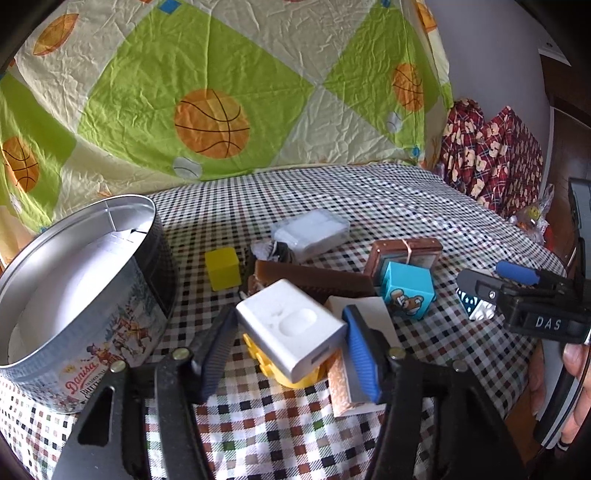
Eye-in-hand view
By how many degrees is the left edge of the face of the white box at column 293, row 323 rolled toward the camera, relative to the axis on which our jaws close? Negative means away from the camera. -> -4
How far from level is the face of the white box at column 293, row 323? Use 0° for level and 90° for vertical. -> 3 degrees
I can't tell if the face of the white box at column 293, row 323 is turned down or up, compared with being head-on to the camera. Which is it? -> up
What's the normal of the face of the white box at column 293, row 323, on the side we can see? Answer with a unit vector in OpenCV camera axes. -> (-0.04, -0.84, -0.55)
